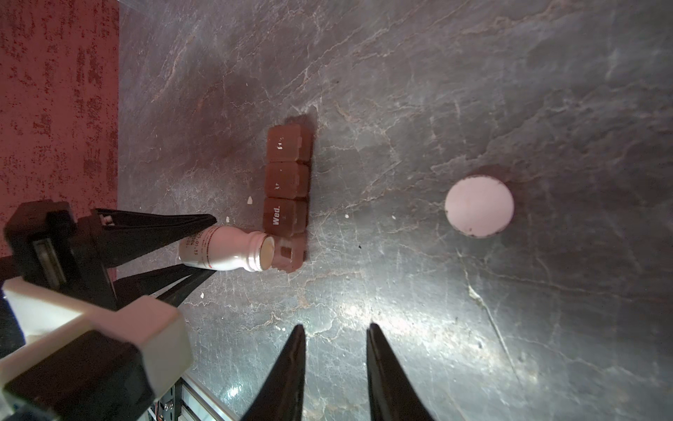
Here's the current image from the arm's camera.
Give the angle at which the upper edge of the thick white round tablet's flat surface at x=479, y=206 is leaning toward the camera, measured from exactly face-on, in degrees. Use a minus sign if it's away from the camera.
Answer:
-1
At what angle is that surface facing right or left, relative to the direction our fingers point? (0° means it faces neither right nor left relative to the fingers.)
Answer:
left by 39°
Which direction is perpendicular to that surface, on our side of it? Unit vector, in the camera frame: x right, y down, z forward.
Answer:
[-0.56, -0.01, -0.83]
